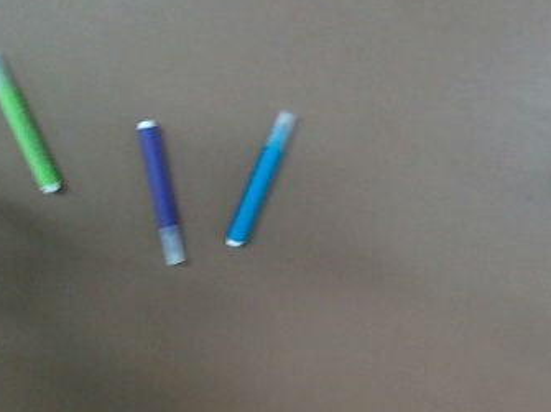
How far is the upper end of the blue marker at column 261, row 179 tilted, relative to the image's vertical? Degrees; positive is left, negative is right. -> -22
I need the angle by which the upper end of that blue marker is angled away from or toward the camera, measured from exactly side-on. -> Toward the camera by 8°
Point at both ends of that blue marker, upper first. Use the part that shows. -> column 288, row 112 and column 234, row 247
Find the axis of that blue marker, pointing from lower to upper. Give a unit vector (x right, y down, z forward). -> [0.37, -0.92, -0.16]
